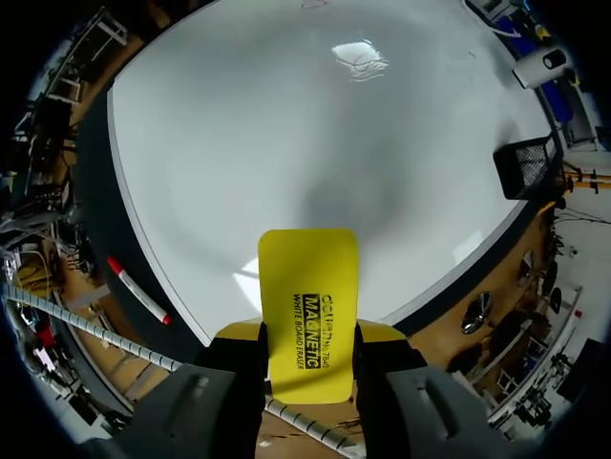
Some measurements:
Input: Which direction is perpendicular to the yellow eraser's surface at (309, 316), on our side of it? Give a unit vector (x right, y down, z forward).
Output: x=-0.03, y=-0.06, z=-1.00
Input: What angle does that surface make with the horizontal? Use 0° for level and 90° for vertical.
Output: 10 degrees
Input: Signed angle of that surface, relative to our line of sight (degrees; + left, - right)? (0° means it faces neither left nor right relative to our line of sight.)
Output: 1
